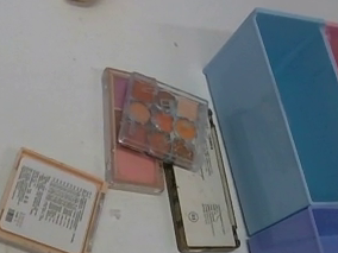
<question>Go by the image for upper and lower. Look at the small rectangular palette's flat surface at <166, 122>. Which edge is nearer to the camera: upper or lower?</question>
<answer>The lower edge.</answer>
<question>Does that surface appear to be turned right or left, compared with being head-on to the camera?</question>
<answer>Right.</answer>
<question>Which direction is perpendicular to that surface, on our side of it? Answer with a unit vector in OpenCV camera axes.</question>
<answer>x=0.46, y=-0.51, z=-0.73</answer>
